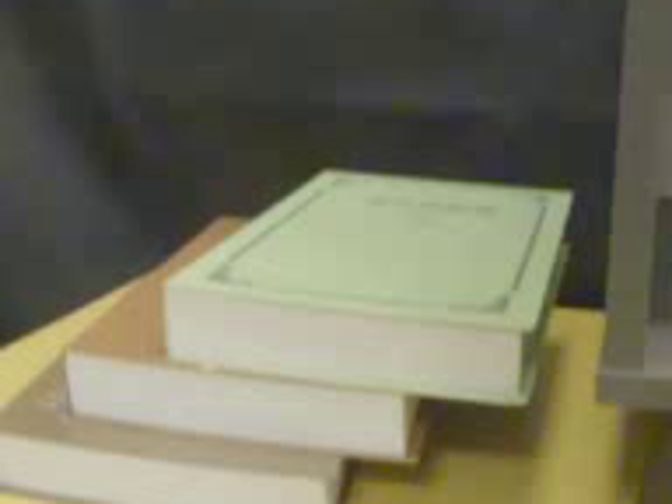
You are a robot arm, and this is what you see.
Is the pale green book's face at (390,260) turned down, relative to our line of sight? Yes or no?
No.
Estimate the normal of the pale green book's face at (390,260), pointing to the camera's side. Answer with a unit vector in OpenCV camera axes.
[0.03, -0.95, -0.33]
